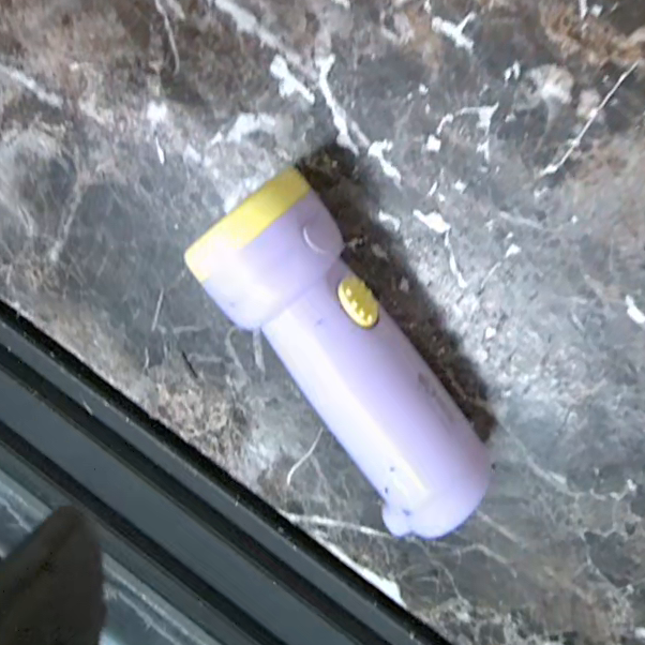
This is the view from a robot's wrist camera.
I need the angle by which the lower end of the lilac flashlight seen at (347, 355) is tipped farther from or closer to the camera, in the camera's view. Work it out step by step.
Ends: lower (464, 520); upper (239, 203)
Axis, upper to lower (right, down, forward): [0.61, 0.77, 0.20]
Result: 15 degrees farther
